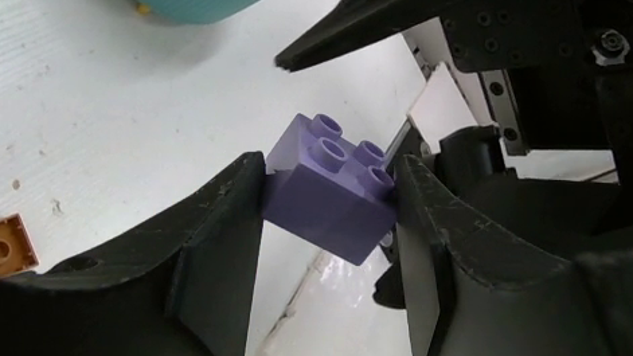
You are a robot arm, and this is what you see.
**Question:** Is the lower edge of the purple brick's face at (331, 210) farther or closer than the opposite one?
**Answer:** farther

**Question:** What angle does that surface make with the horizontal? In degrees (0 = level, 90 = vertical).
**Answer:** 65°

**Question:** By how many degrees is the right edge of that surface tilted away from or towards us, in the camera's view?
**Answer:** 4° away from us

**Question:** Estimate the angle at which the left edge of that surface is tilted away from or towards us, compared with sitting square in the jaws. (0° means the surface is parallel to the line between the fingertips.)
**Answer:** 5° towards us

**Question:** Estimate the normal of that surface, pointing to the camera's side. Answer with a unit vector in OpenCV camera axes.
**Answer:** [0.03, 0.53, -0.85]

